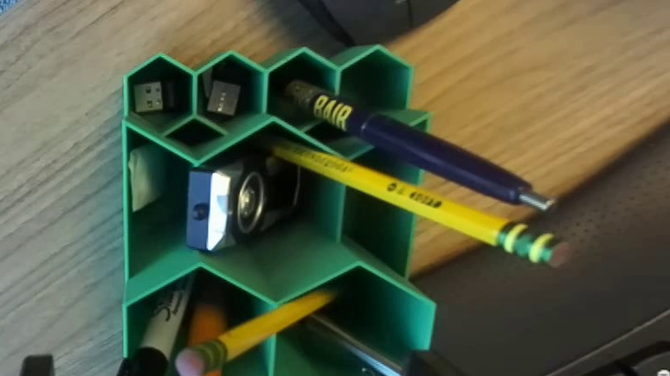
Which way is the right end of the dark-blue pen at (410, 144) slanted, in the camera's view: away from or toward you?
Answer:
Toward
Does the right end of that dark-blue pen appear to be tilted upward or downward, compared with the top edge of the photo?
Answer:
Down
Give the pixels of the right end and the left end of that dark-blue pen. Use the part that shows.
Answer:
(551, 207) and (285, 89)
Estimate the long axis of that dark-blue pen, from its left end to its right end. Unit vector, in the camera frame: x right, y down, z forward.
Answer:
[0.62, 0.39, -0.68]
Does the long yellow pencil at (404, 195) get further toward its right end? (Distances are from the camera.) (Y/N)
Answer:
N
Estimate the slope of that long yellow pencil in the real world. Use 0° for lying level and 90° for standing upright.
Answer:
61°
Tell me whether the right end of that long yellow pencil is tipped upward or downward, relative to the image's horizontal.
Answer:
Down
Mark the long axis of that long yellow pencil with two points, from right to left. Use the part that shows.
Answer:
(566, 258) and (264, 140)
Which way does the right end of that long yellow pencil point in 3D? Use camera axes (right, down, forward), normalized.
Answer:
[0.64, 0.30, -0.70]
